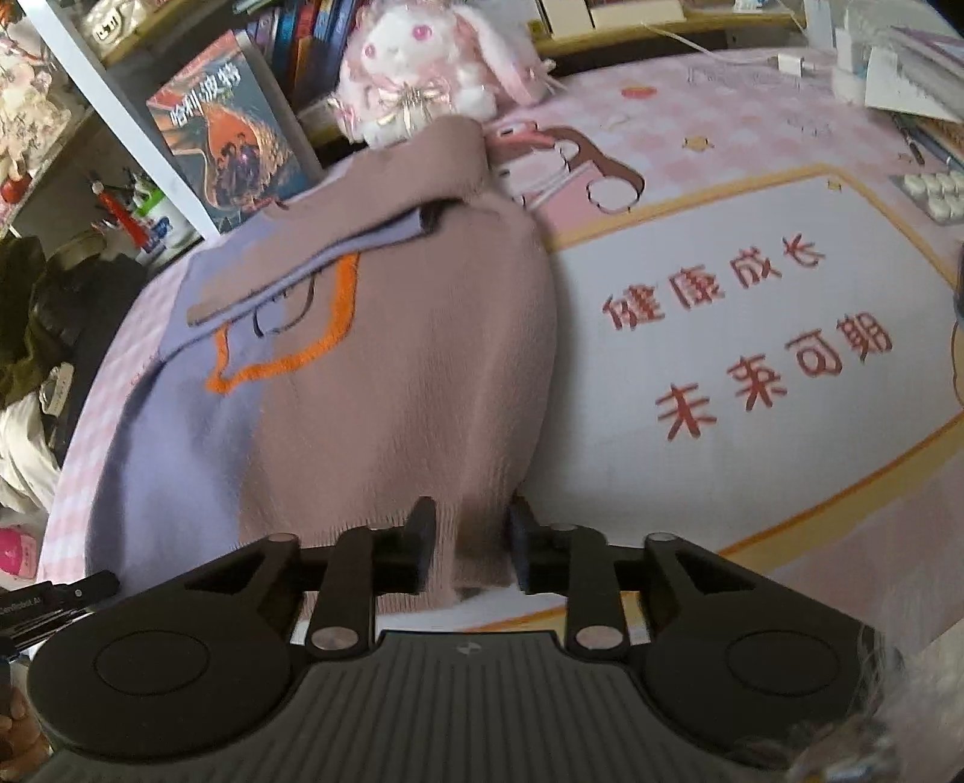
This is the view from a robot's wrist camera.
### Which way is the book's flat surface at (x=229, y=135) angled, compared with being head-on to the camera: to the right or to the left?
left

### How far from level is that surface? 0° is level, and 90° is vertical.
77 deg

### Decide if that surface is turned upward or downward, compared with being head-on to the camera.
down

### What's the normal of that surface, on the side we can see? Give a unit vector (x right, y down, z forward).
x=-0.11, y=0.69, z=-0.71

